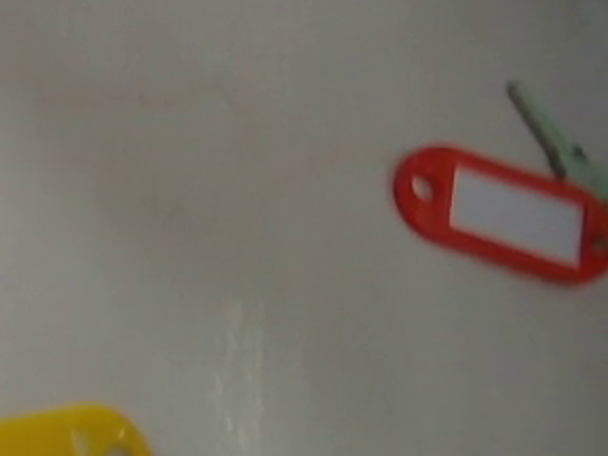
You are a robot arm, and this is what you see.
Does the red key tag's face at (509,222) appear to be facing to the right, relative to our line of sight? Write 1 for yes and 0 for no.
1
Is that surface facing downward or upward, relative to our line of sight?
Upward.
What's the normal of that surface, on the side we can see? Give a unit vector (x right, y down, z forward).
x=0.50, y=-0.32, z=-0.80
